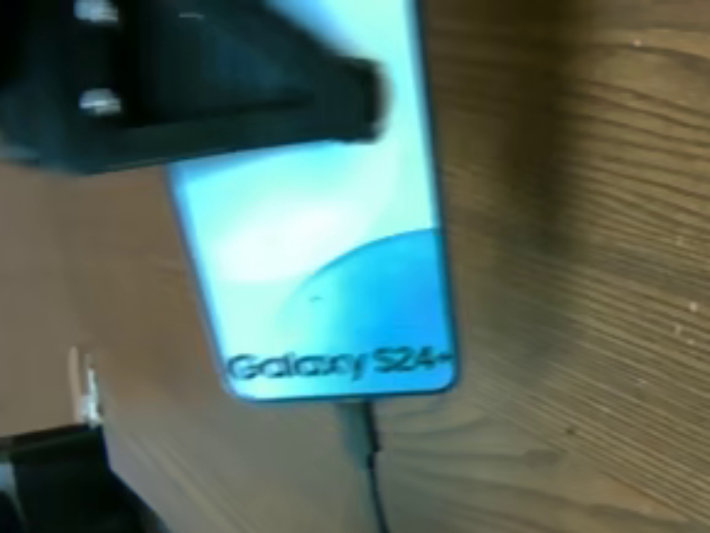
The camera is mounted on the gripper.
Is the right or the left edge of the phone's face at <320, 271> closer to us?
The right edge
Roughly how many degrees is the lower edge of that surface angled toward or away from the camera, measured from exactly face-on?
Away from the camera by 20°
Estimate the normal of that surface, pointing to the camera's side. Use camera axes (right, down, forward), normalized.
(-0.25, 0.32, -0.91)
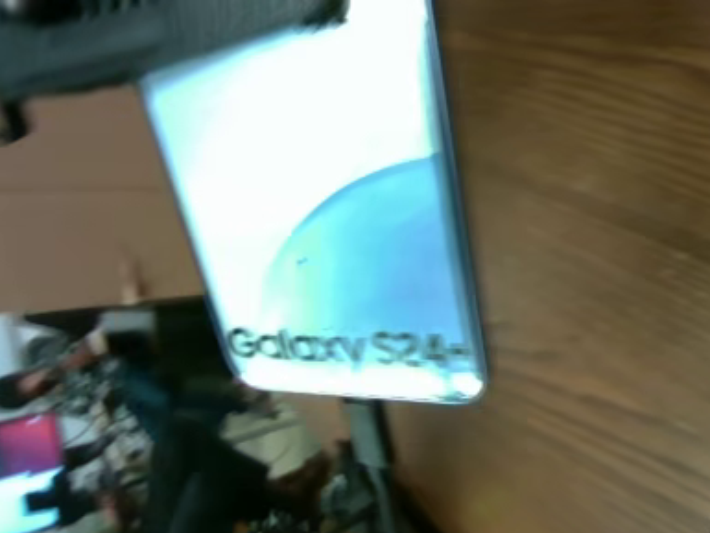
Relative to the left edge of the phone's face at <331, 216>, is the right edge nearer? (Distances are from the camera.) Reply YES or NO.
YES
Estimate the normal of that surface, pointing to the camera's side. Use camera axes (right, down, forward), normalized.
(-0.51, 0.33, -0.79)
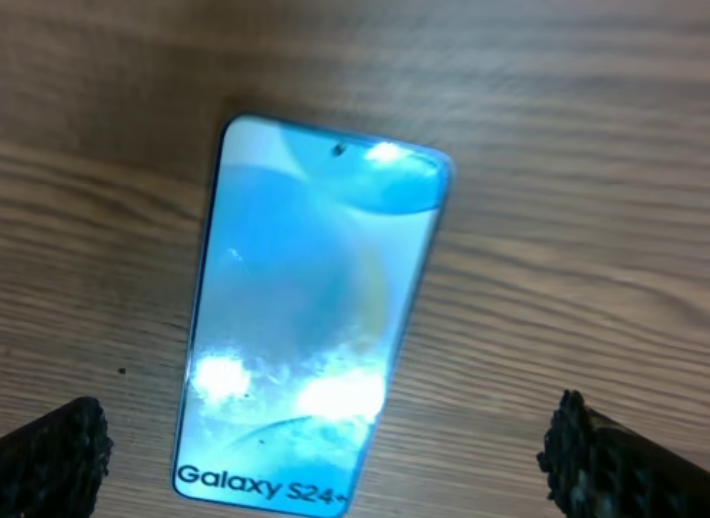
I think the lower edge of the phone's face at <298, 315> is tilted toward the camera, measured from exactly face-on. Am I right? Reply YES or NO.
NO
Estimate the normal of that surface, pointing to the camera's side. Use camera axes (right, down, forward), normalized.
(0.07, 0.35, -0.93)
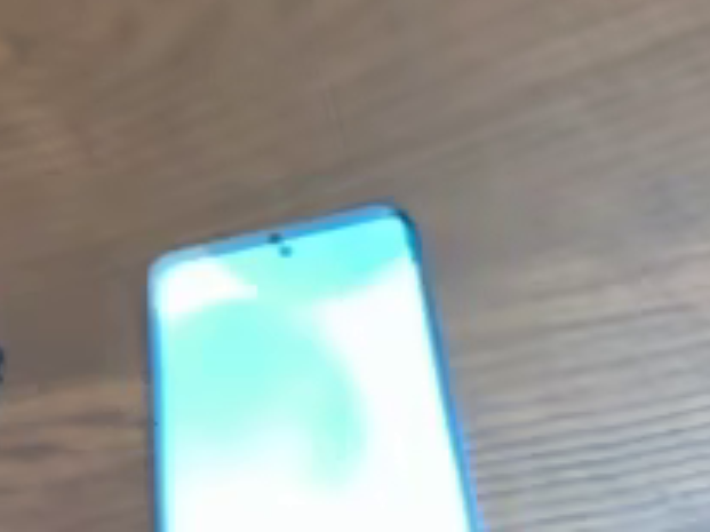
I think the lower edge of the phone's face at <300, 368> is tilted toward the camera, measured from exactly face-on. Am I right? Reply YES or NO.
YES
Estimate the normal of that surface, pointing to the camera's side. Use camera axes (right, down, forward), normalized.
(-0.17, -0.30, -0.94)
